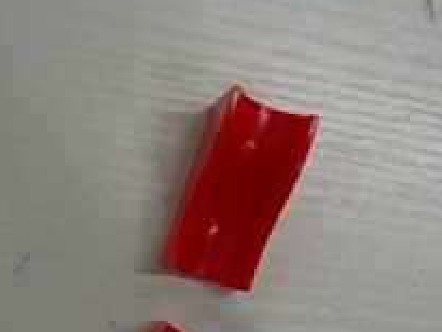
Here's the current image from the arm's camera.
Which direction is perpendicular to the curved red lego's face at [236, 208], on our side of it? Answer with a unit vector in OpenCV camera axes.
(0.12, 0.25, -0.96)

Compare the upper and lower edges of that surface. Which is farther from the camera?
Lower

